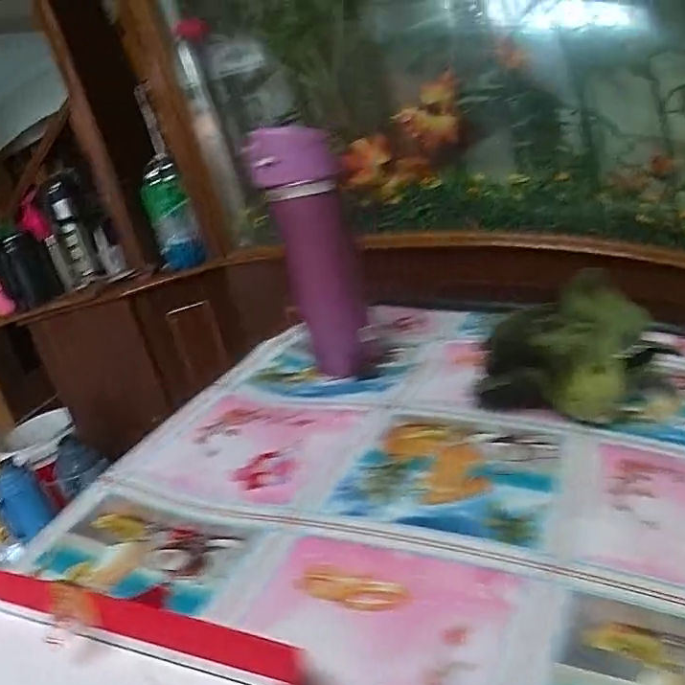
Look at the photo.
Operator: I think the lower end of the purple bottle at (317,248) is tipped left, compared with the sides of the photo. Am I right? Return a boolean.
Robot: false
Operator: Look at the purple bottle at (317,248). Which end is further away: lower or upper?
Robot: lower
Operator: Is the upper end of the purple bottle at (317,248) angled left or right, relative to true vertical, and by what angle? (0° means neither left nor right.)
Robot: left by 2°
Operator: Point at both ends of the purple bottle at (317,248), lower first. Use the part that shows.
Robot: (350,378) and (278,122)
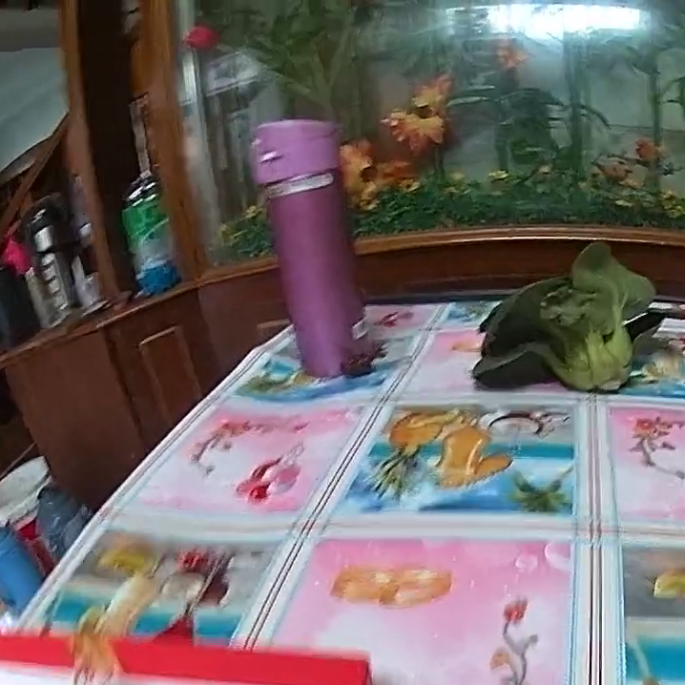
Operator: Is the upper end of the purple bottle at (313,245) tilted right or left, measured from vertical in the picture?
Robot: left
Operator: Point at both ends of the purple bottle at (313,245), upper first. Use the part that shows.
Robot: (290,117) and (340,375)
